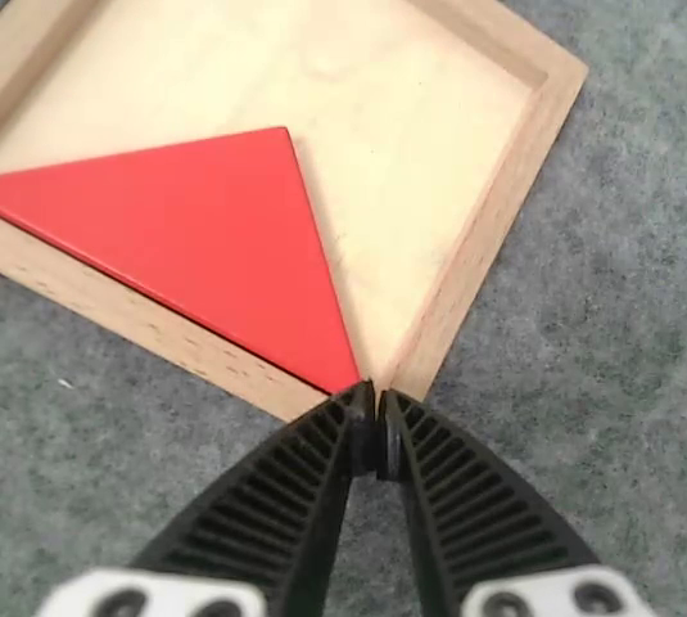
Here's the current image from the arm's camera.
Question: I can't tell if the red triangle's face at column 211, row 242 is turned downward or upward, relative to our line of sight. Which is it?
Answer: Upward.

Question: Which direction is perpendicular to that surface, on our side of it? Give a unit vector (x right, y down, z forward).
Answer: [0.16, -0.10, -0.98]

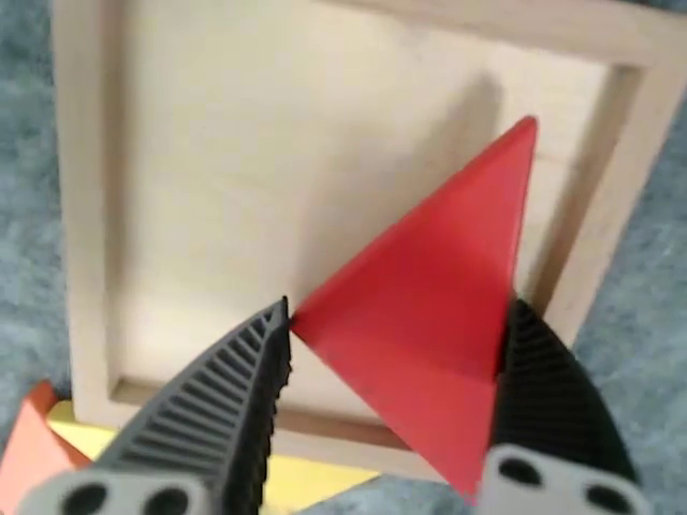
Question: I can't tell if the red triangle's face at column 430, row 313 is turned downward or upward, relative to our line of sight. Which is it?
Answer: Downward.

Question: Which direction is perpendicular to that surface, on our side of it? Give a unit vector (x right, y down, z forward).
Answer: [-0.06, 0.45, -0.89]

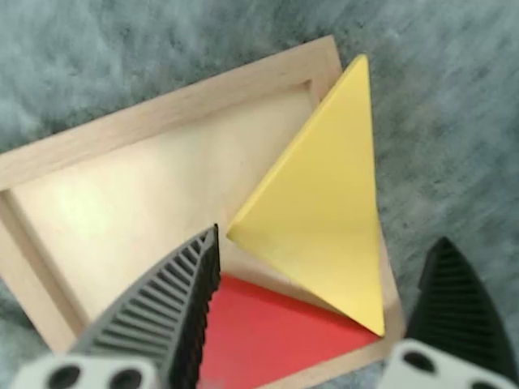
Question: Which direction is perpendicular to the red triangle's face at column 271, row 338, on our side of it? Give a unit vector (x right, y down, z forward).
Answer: [0.07, 0.36, -0.93]

